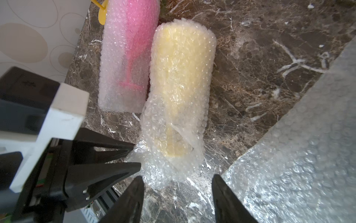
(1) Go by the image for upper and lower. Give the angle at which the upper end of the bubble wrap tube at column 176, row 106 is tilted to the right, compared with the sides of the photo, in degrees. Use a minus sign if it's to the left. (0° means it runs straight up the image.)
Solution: 8
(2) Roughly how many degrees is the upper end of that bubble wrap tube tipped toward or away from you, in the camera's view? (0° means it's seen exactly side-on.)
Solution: Toward me by 1 degree.
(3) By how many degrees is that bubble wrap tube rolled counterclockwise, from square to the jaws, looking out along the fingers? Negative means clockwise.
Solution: -9
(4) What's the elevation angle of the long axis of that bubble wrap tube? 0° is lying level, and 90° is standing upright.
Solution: 3 degrees.
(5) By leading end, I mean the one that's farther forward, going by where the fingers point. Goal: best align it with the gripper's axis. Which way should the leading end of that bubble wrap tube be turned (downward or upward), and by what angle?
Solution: Turn it downward by 66 degrees.
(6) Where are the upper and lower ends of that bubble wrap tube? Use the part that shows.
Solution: column 187, row 19 and column 164, row 190
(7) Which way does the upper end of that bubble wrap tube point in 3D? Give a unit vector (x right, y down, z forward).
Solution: x=0.14, y=-0.99, z=-0.05
